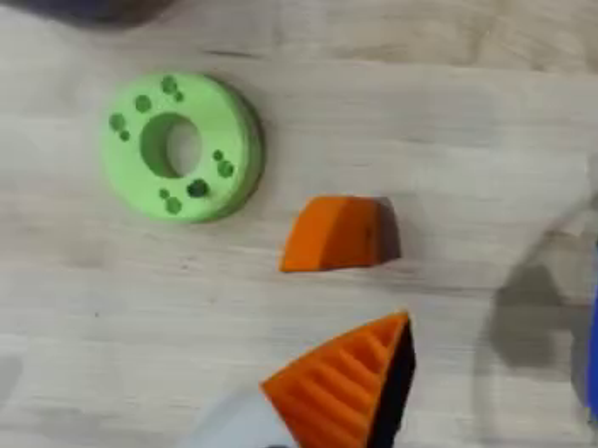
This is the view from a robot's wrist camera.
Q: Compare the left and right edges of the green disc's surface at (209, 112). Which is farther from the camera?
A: the left edge
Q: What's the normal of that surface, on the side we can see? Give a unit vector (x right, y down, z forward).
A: x=-0.42, y=-0.03, z=-0.91
